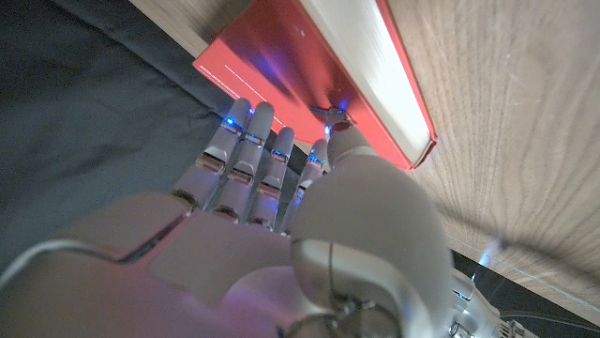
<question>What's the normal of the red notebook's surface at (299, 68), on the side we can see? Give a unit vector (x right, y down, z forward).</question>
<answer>(-0.50, 0.86, -0.12)</answer>
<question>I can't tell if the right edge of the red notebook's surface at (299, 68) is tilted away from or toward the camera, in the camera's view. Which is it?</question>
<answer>toward</answer>
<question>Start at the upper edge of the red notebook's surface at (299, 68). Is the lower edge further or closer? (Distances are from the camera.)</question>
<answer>further</answer>
